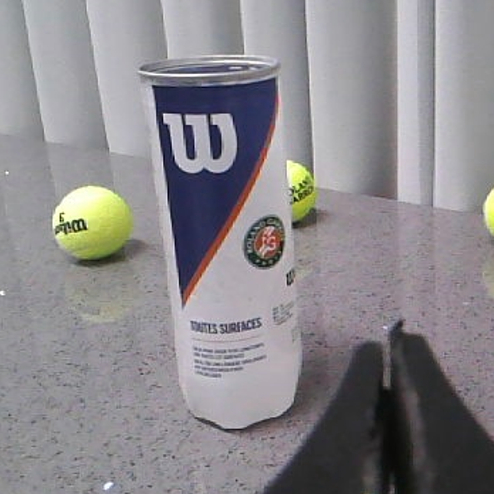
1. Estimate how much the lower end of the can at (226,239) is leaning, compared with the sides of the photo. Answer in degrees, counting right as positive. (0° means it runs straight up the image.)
5
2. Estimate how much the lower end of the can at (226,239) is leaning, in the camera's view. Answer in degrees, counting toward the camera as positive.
-27
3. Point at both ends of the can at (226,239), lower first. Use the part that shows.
(242,427) and (210,56)
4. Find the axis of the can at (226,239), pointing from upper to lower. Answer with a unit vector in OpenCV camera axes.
(0.07, 0.89, 0.44)
